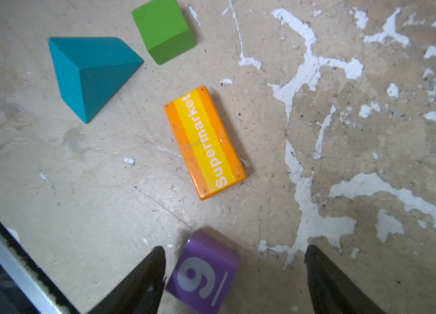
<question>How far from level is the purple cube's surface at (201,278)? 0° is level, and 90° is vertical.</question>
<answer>4 degrees</answer>
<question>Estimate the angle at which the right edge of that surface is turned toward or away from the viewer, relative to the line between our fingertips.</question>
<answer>Toward the viewer by 1 degree</answer>
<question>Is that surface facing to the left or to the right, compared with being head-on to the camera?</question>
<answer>To the left</answer>
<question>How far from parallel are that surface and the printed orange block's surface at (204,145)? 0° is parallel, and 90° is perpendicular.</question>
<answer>5 degrees</answer>
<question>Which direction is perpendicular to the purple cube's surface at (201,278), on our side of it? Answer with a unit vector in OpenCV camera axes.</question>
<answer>[-0.10, -0.16, -0.98]</answer>
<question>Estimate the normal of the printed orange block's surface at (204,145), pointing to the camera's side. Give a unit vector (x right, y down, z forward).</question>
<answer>[-0.19, -0.14, -0.97]</answer>
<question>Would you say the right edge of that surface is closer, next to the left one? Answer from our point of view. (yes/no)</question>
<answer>Yes</answer>
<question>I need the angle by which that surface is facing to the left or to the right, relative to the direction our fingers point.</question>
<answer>To the left by 7 degrees</answer>
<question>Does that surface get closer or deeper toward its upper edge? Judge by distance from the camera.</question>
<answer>Deeper</answer>
